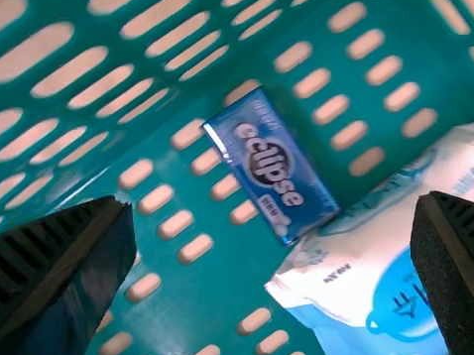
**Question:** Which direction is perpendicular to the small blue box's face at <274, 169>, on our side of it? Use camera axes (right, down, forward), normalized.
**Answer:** (-0.10, 0.10, -0.99)

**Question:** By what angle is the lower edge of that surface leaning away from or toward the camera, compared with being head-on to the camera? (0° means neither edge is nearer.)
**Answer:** Away by 5 degrees

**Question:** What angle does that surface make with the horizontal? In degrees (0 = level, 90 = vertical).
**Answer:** 1 degree

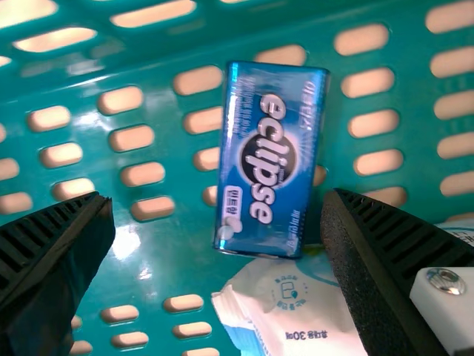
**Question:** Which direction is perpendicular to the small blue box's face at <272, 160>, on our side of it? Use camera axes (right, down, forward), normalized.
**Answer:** (-0.10, 0.26, -0.96)

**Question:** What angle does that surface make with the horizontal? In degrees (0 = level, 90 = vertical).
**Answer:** 2 degrees

